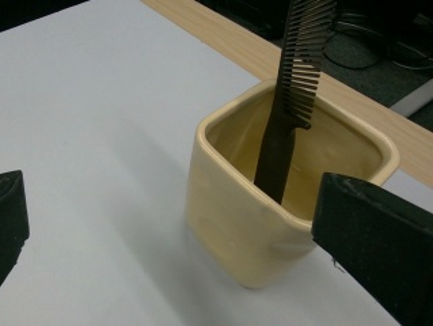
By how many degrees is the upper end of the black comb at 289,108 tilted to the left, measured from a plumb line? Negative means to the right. 13
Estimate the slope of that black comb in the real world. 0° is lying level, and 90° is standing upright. 54°
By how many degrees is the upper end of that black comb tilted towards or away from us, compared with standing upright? away by 34°
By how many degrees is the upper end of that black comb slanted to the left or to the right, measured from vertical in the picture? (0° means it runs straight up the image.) right by 15°
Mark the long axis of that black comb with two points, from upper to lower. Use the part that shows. 317,0 and 264,199
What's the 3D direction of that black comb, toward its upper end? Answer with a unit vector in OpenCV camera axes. (0.18, -0.94, -0.30)
